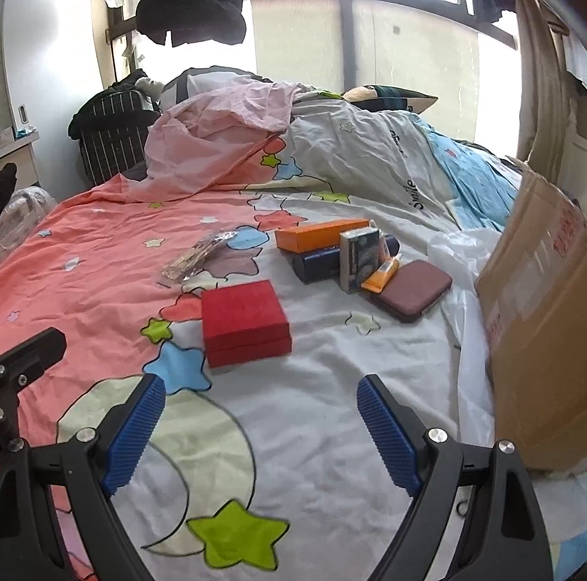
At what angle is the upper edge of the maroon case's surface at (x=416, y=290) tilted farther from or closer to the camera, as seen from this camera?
Farther from the camera by 53°.

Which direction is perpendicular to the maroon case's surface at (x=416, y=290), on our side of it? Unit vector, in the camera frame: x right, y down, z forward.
(-0.02, -0.77, -0.64)

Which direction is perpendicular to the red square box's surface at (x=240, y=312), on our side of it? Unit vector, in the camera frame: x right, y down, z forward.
(0.00, -0.81, -0.58)

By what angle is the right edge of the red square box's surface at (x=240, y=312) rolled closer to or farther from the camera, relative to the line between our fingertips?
Closer to the camera by 4°.

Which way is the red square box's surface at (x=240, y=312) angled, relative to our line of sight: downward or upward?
Upward.

